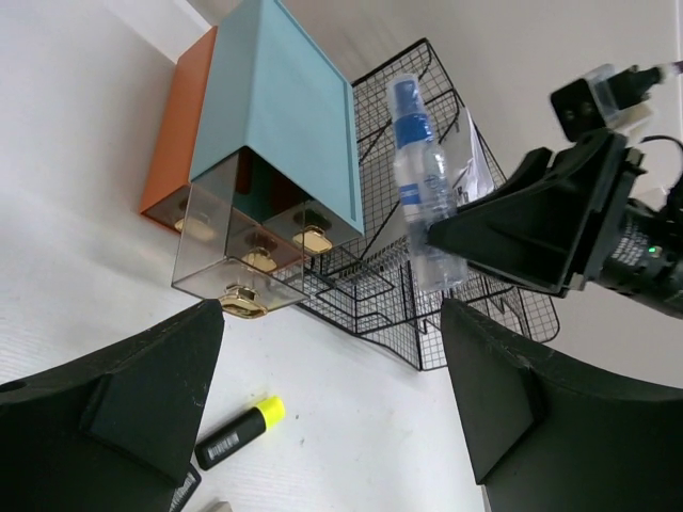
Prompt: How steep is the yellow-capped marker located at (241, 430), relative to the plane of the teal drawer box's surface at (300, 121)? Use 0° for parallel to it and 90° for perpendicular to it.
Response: 4 degrees.

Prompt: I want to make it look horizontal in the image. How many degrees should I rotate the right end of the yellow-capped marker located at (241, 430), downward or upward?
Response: Turn it downward by 34 degrees.

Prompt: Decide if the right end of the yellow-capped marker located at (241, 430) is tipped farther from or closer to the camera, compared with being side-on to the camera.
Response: Farther from the camera.

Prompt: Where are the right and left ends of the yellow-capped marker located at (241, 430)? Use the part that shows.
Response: (283, 403) and (197, 461)

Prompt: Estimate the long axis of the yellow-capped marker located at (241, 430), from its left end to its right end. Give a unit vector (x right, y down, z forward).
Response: [0.52, -0.14, 0.84]

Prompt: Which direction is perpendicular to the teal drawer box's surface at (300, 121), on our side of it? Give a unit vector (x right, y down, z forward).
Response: [0.82, -0.32, -0.48]

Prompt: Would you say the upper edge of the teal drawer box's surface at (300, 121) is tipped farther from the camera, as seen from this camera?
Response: Yes.

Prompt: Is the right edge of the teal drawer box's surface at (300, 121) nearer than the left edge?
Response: No.

